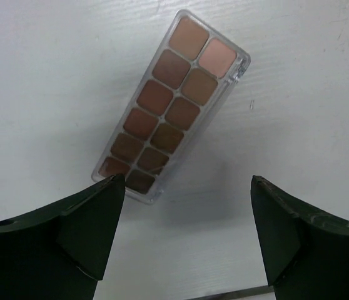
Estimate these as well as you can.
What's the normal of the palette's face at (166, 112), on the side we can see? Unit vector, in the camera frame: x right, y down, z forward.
x=0.01, y=0.43, z=-0.90
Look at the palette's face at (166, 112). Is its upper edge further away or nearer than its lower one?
Nearer
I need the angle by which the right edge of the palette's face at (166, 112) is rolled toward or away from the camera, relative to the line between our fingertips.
6° away
